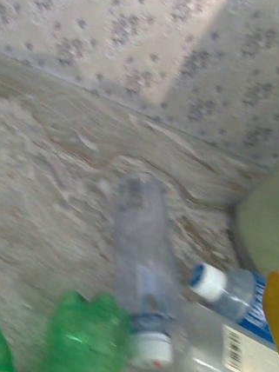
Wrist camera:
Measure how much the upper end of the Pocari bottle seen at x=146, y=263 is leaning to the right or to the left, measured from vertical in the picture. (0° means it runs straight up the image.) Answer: 6° left
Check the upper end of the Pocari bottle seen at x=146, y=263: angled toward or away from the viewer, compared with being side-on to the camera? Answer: Away
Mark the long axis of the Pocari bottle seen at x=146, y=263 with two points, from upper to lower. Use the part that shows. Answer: x=136, y=173 and x=156, y=368
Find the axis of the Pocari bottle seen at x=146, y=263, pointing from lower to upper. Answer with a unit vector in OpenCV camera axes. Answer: (-0.08, -0.79, 0.60)
